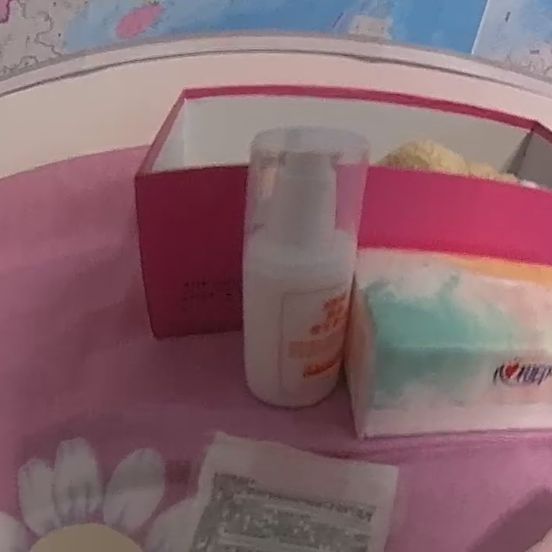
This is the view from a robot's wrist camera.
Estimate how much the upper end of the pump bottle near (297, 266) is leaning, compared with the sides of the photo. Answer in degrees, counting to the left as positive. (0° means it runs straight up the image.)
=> -5
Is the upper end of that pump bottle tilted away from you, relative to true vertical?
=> Yes
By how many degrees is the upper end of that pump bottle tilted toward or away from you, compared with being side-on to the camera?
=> 19° toward me
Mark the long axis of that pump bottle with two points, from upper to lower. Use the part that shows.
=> (314, 127) and (290, 408)
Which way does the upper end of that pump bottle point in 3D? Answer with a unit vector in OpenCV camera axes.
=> x=0.03, y=-0.95, z=-0.32
